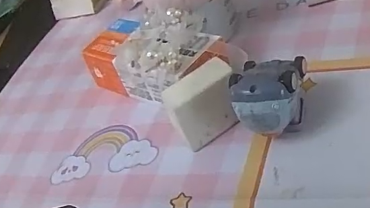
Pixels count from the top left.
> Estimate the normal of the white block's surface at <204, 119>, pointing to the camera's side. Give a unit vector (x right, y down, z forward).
(0.35, 0.39, -0.85)
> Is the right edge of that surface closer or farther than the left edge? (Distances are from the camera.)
Farther.
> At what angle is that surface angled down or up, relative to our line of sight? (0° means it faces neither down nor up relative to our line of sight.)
26 degrees down.
